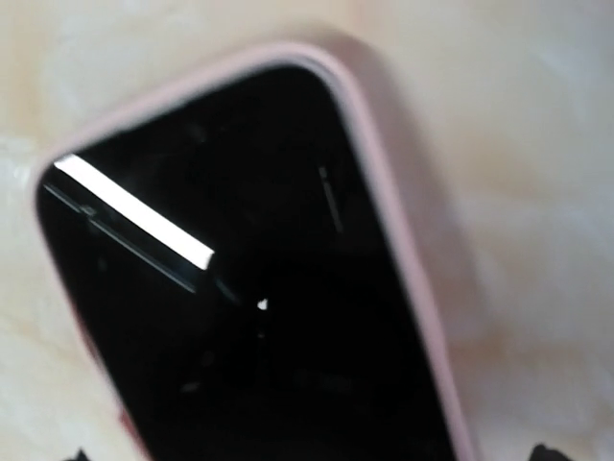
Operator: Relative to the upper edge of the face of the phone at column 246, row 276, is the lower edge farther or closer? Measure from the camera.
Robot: farther
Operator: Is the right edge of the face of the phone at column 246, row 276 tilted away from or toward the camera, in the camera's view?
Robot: toward
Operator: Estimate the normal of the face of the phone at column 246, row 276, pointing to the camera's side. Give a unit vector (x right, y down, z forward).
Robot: (-0.13, 0.21, -0.97)
